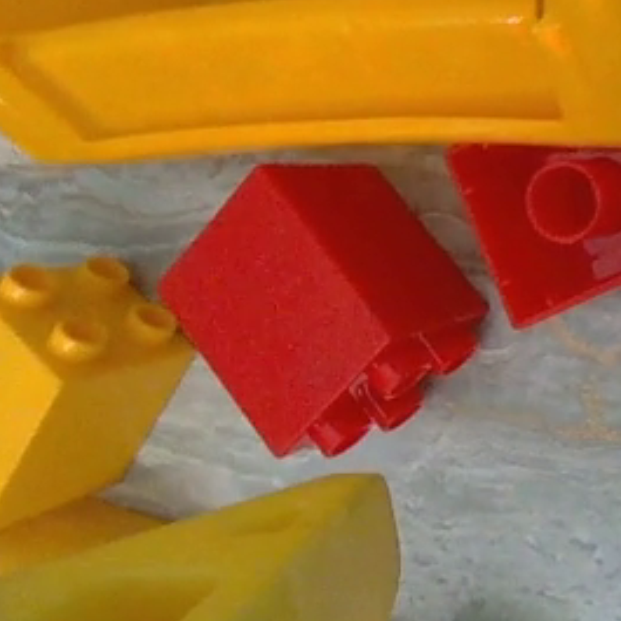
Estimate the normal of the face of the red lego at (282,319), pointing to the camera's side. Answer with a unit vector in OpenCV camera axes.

[-0.64, 0.14, -0.76]

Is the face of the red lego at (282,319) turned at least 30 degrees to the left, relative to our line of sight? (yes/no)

yes

